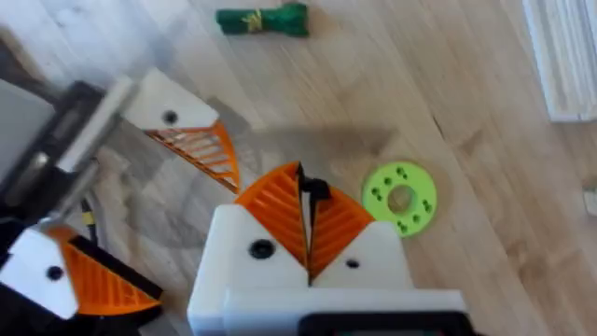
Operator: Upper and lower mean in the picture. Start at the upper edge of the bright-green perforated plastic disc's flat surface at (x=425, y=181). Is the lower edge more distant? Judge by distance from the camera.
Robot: yes
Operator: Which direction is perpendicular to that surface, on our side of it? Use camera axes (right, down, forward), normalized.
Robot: [0.05, 0.11, -0.99]
